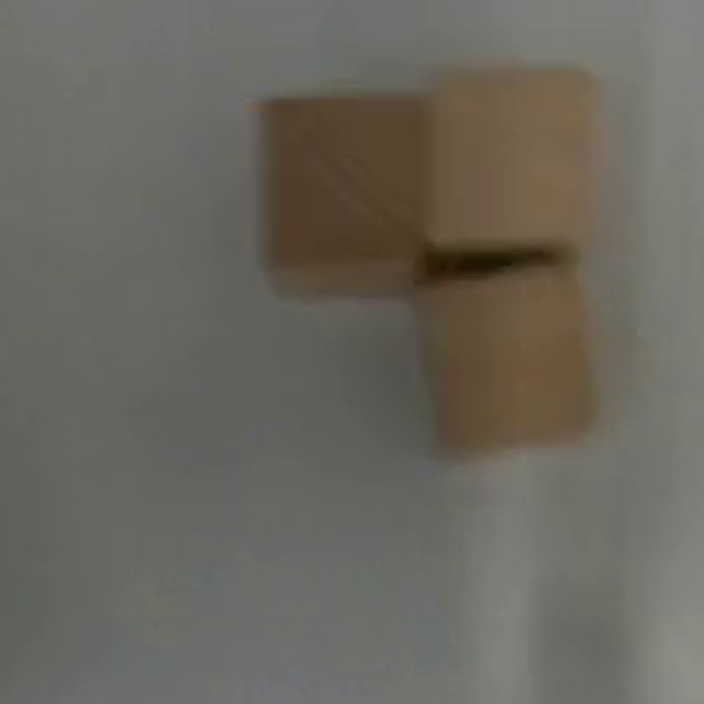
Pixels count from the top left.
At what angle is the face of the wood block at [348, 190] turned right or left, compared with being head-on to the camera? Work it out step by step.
Normal (right, down, forward): [-0.07, -0.18, -0.98]
Result: left by 4°
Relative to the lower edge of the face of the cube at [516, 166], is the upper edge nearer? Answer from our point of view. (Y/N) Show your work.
Normal (right, down, forward): [-0.06, -0.16, -0.99]
Result: N
